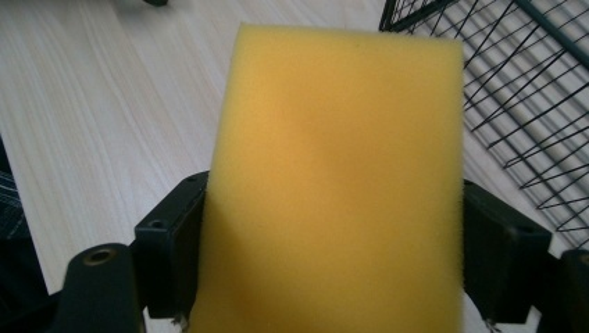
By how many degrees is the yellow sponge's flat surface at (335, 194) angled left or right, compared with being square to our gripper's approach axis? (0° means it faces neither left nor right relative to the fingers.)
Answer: 4° left
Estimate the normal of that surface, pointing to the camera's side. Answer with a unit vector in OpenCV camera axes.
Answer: [-0.05, -0.16, -0.99]
